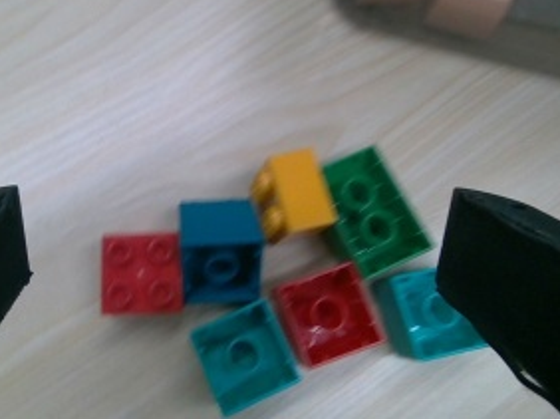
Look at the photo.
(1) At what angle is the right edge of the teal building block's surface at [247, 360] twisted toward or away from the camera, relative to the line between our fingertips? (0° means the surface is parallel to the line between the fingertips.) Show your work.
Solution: Normal (right, down, forward): x=0.21, y=-0.26, z=-0.94
Line between the fingertips: x=0.98, y=-0.01, z=0.20
Result: 1 deg away
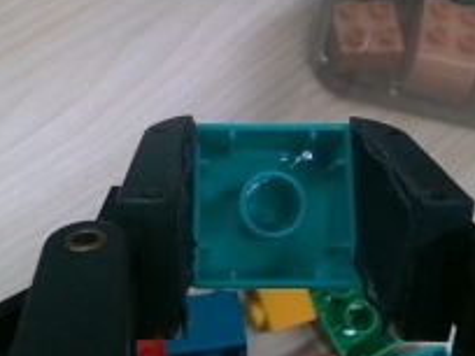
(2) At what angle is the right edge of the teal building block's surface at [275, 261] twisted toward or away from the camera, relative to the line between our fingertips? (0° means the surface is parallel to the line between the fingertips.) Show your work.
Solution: Normal (right, down, forward): x=-0.04, y=-0.16, z=-0.99
Line between the fingertips: x=1.00, y=0.00, z=0.02
Result: 3 deg toward
